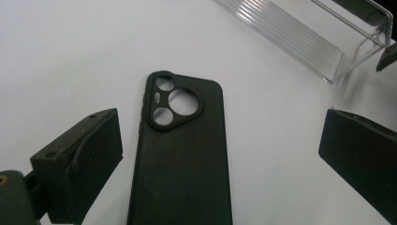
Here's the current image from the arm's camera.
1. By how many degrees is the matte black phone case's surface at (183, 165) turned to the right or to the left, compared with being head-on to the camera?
13 degrees right
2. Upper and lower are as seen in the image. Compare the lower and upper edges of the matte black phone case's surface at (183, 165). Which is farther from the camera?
upper
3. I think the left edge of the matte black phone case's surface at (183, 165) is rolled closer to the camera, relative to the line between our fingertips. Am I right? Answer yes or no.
yes
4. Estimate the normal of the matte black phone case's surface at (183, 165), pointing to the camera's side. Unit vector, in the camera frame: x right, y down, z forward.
x=0.28, y=-0.44, z=-0.85
